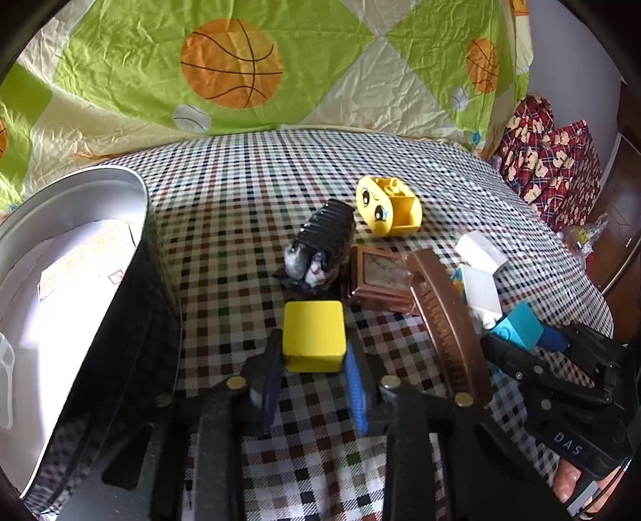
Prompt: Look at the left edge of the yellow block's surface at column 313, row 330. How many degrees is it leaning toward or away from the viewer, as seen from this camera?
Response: 1° toward the viewer.

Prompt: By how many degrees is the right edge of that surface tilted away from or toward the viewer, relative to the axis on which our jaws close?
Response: 0°.

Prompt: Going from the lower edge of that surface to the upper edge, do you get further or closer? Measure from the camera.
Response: Further.

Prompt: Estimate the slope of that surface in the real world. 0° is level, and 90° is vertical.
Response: 5°.

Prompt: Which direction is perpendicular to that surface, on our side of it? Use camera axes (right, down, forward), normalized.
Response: [0.04, -0.69, -0.72]

